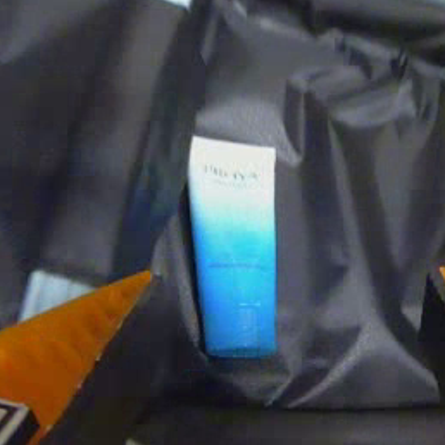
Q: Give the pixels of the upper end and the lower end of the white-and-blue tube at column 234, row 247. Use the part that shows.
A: column 230, row 134 and column 241, row 359
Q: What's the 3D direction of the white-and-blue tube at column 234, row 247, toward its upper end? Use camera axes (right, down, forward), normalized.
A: x=-0.02, y=-0.96, z=0.28
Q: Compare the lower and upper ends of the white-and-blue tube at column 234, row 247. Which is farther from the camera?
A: Upper
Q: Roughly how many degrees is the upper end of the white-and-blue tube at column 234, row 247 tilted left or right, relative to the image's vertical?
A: 3° left
